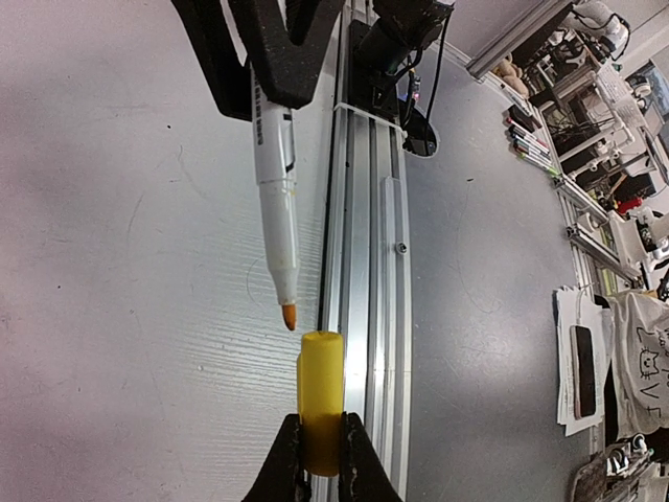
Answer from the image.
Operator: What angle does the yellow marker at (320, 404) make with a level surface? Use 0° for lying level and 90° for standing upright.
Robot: 16°
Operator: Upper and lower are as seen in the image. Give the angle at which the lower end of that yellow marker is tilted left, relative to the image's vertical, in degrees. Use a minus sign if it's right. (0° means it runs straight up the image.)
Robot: 0
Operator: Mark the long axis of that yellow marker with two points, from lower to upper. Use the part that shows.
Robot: (320, 476) and (321, 332)
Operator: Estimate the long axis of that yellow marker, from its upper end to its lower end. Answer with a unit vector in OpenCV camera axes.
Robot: (-0.01, 1.00, -0.08)
